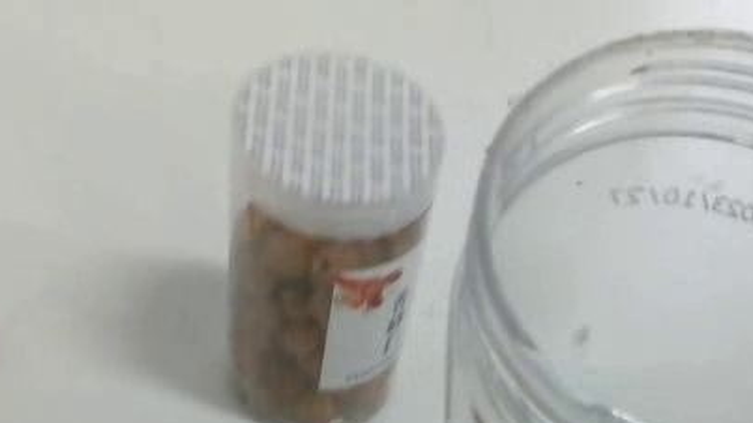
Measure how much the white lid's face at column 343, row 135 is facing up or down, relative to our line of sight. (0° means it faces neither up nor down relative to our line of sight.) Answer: 47 degrees up.
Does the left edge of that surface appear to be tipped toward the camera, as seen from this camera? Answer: Yes.
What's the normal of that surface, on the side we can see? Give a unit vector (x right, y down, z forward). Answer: [0.12, -0.68, -0.72]
